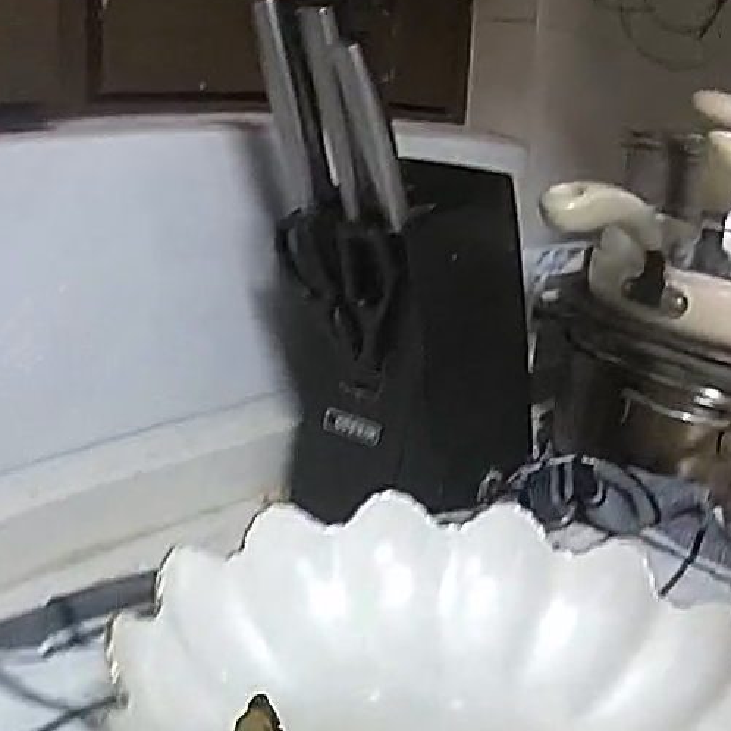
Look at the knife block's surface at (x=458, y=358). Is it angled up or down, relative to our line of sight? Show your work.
Normal (right, down, forward): (0.73, 0.24, -0.64)
Result: down
